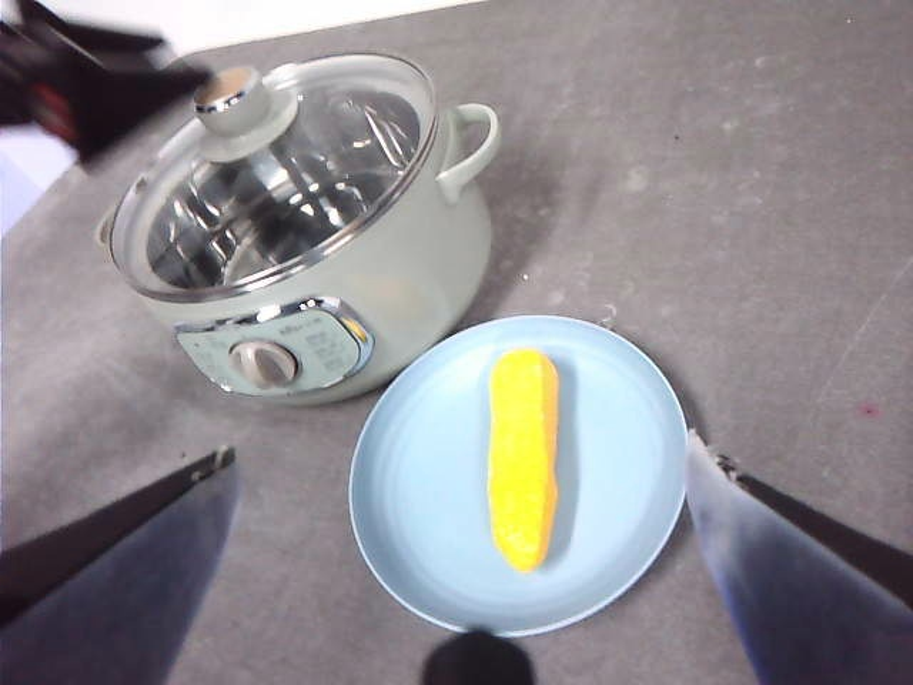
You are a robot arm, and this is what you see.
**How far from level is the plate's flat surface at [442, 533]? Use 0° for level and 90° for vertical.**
0 degrees

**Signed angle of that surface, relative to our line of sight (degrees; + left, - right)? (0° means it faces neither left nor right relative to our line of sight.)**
21

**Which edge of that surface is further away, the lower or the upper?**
Upper

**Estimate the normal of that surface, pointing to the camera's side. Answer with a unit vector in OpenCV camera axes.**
x=-0.31, y=-0.60, z=-0.74

